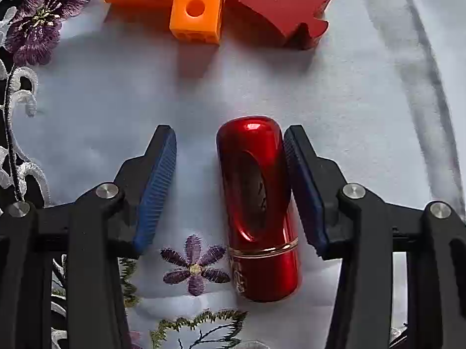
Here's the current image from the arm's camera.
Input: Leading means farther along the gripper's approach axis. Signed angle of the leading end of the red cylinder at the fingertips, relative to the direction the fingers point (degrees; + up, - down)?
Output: 52
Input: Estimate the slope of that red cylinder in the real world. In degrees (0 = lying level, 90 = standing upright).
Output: 6 degrees.
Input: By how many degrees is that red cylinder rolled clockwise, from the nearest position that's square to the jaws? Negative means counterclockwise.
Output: -6
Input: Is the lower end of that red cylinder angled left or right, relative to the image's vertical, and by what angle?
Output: 5 degrees right.
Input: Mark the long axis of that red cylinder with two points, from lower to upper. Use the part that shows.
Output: (267, 302) and (249, 116)
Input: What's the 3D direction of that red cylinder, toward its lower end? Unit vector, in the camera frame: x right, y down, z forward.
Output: x=0.09, y=1.00, z=0.01
